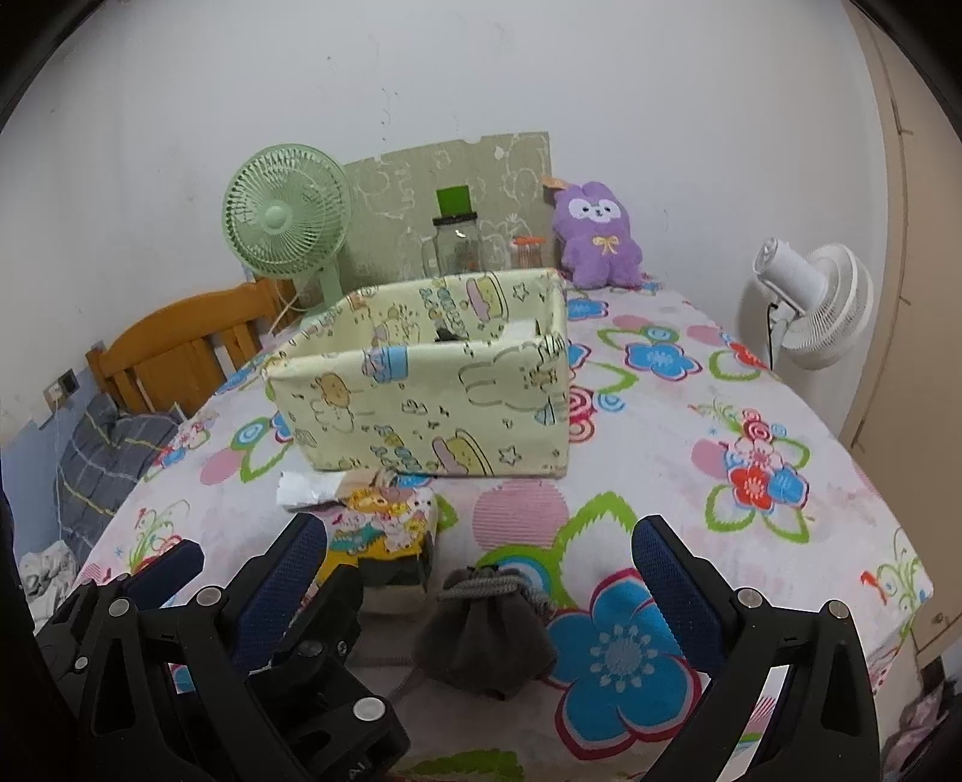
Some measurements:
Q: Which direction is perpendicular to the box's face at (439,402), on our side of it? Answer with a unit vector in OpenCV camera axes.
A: x=-0.13, y=0.54, z=-0.83
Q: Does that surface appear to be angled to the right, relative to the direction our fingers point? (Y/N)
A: N
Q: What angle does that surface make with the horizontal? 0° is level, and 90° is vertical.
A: 89 deg
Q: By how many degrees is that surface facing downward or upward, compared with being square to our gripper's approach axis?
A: downward by 21 deg
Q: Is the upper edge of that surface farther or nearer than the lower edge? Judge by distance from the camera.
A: nearer
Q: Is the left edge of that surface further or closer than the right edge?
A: further
